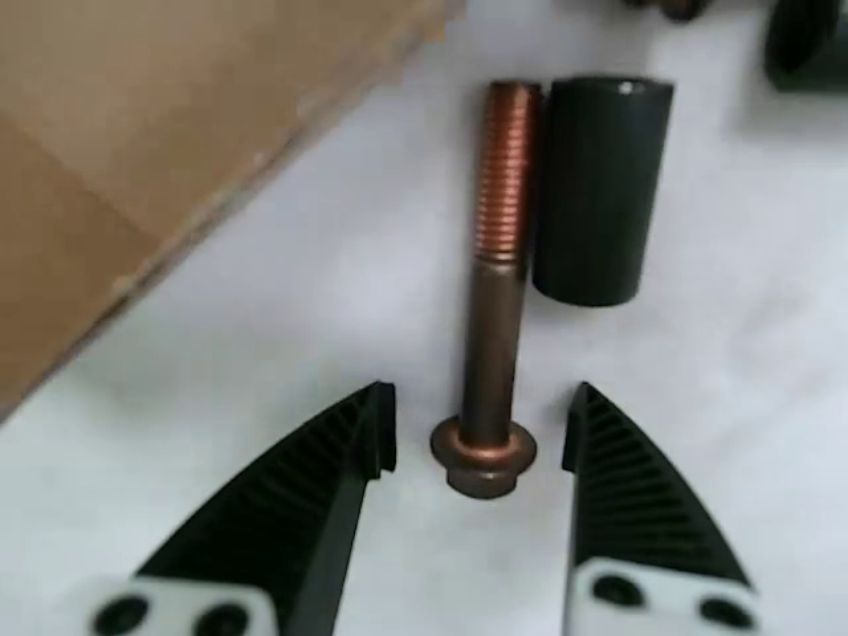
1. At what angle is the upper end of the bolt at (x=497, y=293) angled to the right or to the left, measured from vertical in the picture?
To the right by 4 deg.
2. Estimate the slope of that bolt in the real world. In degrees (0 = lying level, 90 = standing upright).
3 deg.
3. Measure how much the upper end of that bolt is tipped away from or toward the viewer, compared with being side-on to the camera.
Toward the viewer by 20 deg.
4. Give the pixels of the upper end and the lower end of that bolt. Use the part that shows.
(x=512, y=81) and (x=483, y=498)
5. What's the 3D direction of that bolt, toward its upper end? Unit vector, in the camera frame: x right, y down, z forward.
x=0.02, y=-0.94, z=-0.35
